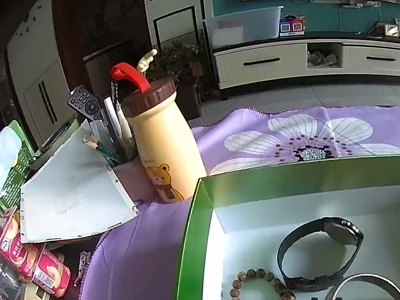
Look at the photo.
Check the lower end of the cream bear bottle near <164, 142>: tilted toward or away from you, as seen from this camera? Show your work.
Ends: lower <187, 199>; upper <147, 84>
Axis, upper to lower (right, down, forward): [0.30, 0.87, 0.40]
Result: away

